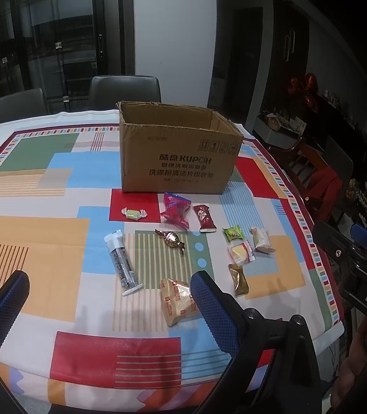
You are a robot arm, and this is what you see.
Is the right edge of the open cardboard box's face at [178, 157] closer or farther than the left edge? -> Farther
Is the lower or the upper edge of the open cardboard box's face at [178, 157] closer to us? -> Upper
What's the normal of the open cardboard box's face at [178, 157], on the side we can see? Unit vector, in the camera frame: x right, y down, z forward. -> (0.21, 0.73, -0.65)
